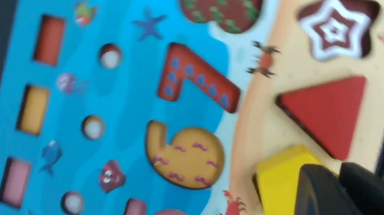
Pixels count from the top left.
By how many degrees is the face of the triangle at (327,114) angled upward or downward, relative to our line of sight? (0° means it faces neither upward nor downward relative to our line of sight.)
Downward by 1°
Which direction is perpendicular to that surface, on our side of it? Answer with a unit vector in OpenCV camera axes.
(-0.09, 0.01, -1.00)
